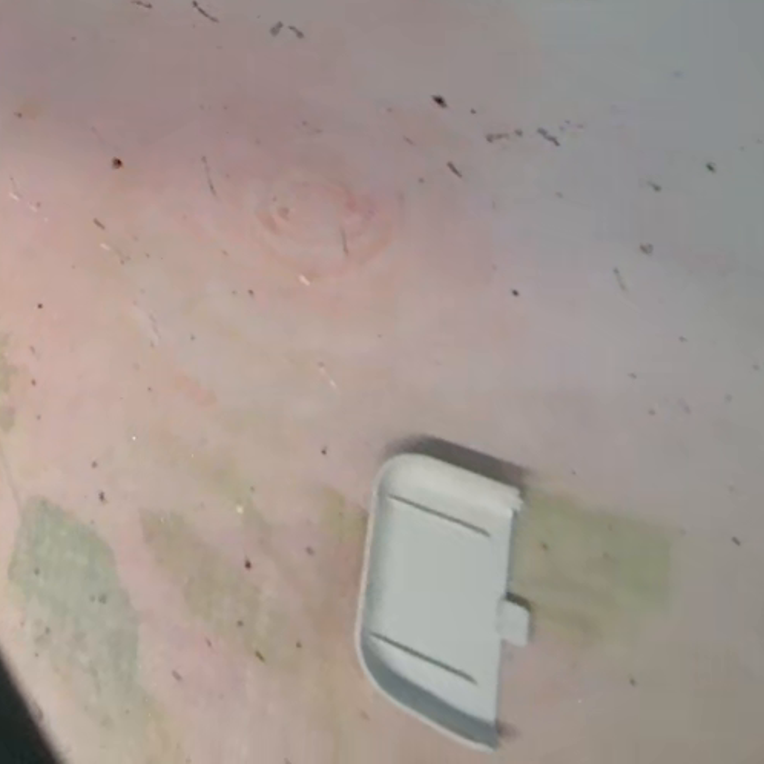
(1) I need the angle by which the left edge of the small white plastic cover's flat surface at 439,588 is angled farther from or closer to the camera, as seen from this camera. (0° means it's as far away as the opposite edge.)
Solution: 8 deg closer.
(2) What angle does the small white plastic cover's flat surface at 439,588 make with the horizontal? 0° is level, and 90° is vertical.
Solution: 1 deg.
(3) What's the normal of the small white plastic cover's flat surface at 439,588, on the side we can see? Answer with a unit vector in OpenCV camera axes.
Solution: [0.11, -0.20, -0.97]
